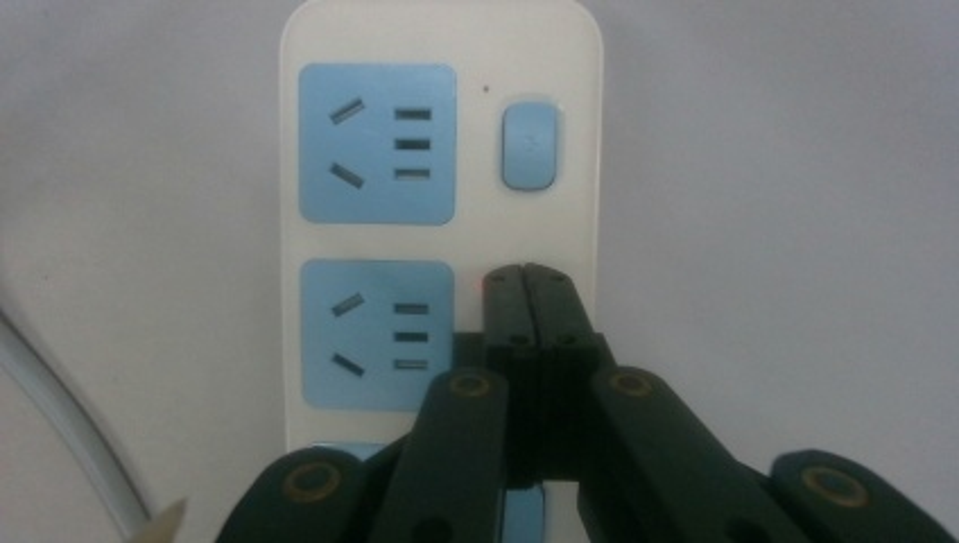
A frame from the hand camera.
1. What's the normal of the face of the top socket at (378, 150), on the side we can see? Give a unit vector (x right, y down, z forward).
x=-0.04, y=0.08, z=-1.00
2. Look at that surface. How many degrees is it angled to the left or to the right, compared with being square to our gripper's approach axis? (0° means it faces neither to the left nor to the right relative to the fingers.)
To the left by 3°.
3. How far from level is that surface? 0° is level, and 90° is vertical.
1°.
